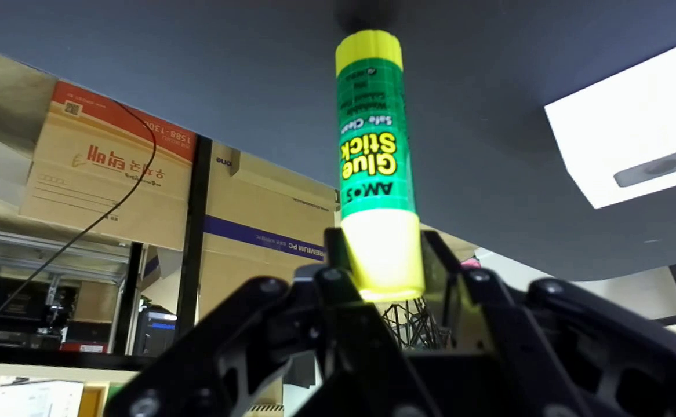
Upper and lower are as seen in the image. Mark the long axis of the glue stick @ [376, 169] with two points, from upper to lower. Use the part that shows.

[363, 30] and [389, 302]

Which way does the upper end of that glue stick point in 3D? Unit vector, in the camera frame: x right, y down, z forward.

[-0.06, -0.93, 0.35]

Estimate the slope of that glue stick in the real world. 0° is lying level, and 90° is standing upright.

83 deg

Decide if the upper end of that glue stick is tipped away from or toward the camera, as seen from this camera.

away

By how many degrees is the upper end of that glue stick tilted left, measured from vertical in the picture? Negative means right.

6

